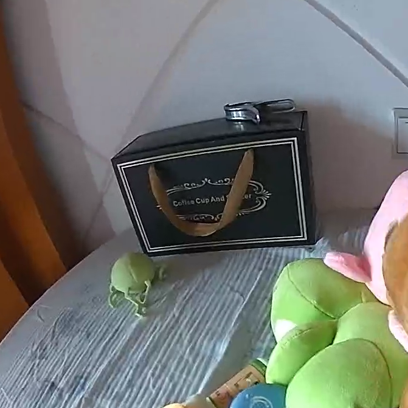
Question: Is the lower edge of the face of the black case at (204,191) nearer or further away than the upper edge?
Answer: Further away

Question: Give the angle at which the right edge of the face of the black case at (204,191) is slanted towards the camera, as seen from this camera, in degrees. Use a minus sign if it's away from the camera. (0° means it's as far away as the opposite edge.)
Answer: 16

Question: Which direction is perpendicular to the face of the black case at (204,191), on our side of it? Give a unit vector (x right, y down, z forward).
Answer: [-0.25, 0.46, -0.86]

